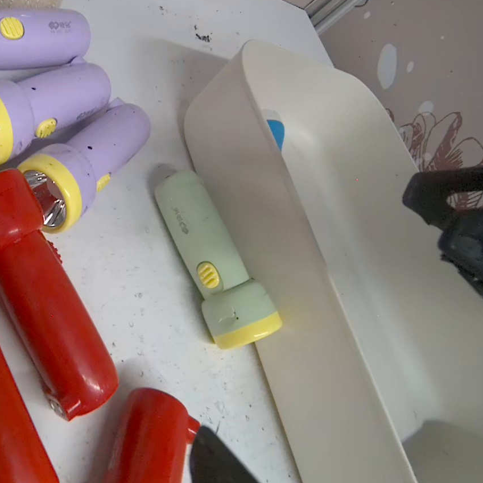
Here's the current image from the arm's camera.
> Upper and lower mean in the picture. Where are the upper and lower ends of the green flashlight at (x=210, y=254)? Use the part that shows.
(x=170, y=175) and (x=254, y=341)
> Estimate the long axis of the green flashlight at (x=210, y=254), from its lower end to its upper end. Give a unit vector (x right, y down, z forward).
x=-0.45, y=-0.89, z=0.09
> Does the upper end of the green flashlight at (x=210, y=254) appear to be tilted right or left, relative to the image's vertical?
left
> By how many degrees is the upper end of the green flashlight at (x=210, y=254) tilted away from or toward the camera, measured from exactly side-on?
6 degrees away
